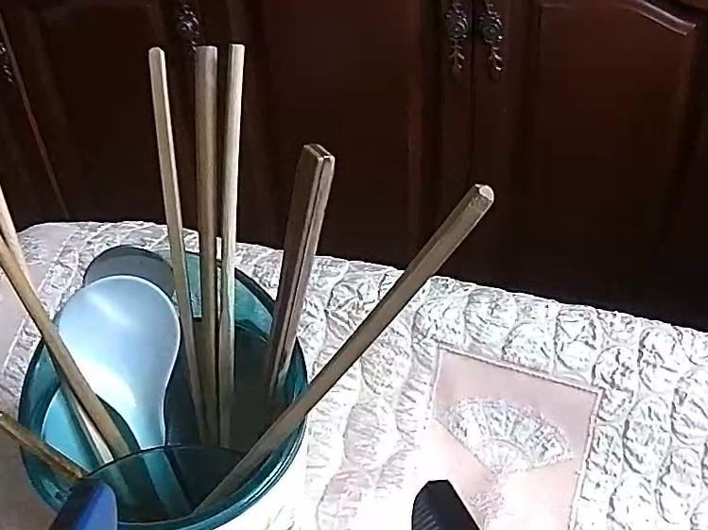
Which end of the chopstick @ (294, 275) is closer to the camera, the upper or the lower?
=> Upper.
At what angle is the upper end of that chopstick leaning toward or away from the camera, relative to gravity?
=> Away by 2 degrees.
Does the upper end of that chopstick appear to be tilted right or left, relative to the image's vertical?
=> Right.
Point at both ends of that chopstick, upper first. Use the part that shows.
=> (320, 145) and (268, 406)
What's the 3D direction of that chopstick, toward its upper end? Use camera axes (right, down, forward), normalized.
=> (0.22, -0.81, -0.54)
